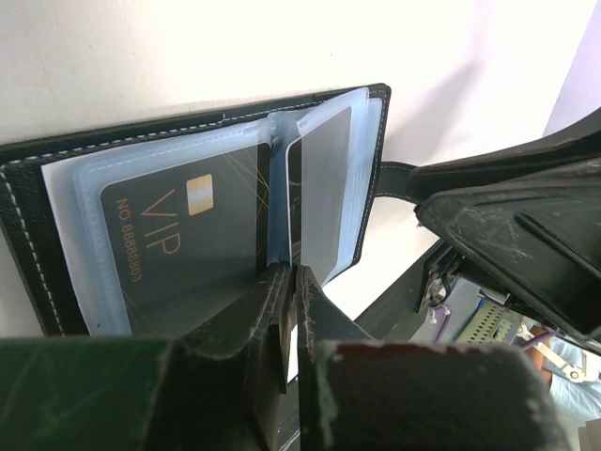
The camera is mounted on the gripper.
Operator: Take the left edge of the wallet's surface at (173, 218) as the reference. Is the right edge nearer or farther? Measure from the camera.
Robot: farther
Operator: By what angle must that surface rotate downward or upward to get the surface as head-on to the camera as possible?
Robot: turn it 25 degrees up
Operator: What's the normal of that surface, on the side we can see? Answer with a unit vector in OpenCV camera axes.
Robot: [0.72, 0.38, -0.58]
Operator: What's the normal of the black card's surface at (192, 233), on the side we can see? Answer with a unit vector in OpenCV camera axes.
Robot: [0.72, 0.38, -0.57]
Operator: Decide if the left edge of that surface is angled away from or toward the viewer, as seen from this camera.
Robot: toward
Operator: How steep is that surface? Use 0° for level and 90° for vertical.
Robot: 1 degree
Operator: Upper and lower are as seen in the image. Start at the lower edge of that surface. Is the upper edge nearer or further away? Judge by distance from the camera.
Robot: nearer
